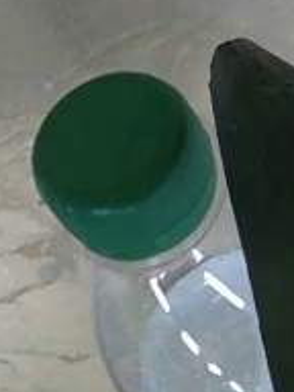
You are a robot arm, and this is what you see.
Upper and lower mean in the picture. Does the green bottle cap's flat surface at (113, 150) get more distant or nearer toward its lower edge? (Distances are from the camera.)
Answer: Nearer
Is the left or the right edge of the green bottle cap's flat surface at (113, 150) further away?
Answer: Left
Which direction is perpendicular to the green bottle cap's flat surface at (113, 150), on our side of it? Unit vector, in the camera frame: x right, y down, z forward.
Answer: x=-0.16, y=-0.24, z=-0.96
